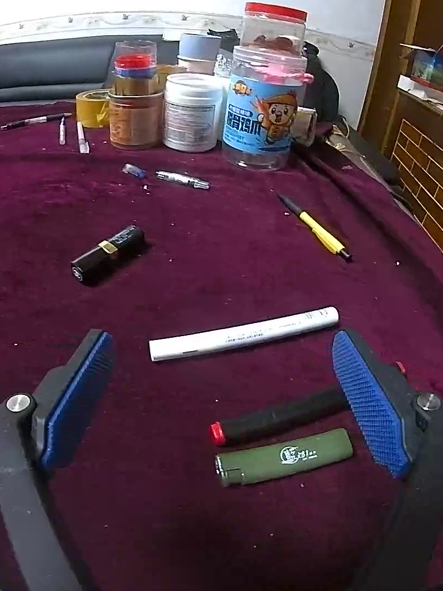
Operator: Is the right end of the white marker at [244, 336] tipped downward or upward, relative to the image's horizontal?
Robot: upward
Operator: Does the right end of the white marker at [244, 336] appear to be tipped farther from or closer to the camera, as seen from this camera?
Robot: farther from the camera
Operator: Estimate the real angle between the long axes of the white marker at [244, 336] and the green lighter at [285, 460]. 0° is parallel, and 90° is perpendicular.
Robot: 6°
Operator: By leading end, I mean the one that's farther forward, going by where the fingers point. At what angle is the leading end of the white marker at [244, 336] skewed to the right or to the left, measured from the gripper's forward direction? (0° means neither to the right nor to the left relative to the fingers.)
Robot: to the right by 74°
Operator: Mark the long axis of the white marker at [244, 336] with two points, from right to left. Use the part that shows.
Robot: [338, 314] and [149, 353]
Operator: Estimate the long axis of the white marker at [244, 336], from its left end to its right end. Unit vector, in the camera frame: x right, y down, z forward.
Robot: [0.96, -0.16, 0.24]
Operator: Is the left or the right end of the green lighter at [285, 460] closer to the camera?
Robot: the left end
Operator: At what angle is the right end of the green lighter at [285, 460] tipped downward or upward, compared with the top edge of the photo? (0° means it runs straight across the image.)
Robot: upward by 13°
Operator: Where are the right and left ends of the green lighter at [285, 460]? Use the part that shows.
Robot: [351, 441] and [217, 473]
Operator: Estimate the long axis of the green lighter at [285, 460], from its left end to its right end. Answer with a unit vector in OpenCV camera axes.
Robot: [0.97, -0.06, 0.21]
